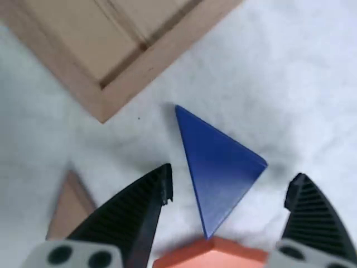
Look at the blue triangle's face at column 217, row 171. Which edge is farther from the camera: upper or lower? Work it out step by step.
Normal (right, down, forward): x=-0.03, y=0.13, z=-0.99
Result: lower
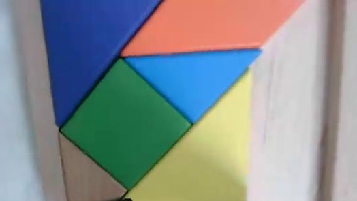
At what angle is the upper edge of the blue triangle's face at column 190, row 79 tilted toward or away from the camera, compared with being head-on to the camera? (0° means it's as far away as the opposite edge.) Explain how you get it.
Normal (right, down, forward): x=0.05, y=0.08, z=-1.00
Result: toward by 1°
